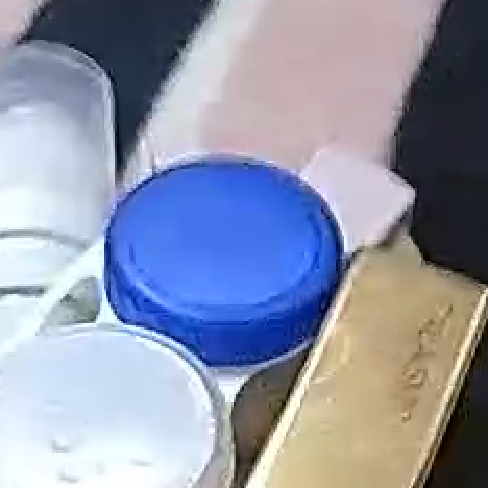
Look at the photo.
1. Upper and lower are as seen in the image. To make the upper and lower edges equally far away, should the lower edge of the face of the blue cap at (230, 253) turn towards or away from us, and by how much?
turn it 41 degrees away from us
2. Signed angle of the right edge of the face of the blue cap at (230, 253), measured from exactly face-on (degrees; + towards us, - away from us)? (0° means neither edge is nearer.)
2
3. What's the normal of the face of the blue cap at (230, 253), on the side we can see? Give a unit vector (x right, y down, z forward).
x=-0.02, y=-0.66, z=-0.75
